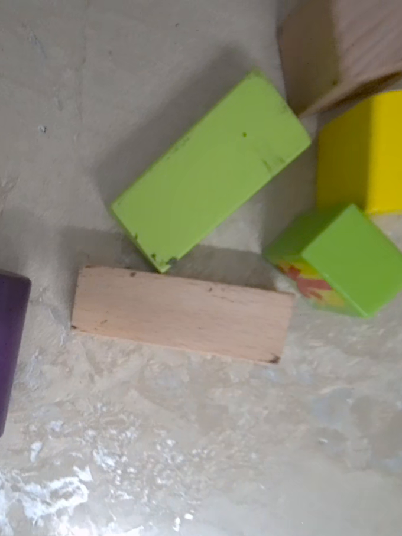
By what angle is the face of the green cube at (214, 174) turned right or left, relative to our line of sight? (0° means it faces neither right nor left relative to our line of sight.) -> right by 15 degrees
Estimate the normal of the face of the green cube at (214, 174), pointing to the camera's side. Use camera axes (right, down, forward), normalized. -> [0.24, 0.03, -0.97]
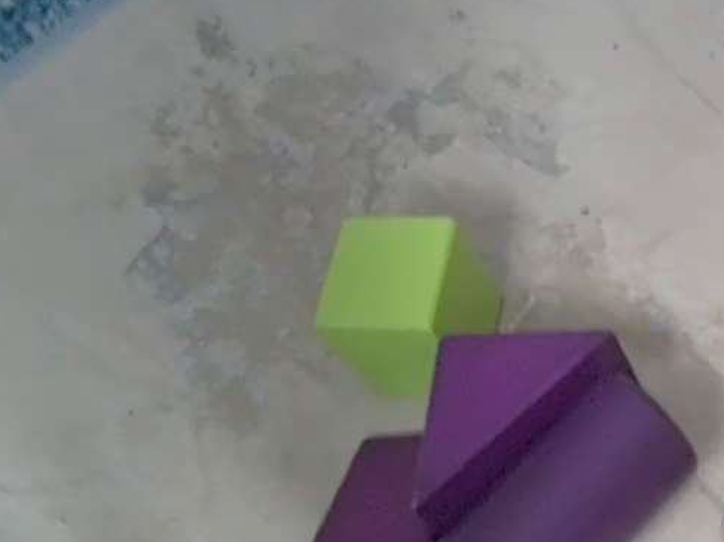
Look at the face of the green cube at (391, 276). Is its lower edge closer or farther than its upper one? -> closer
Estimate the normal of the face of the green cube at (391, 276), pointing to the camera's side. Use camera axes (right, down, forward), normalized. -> [-0.45, -0.57, -0.69]
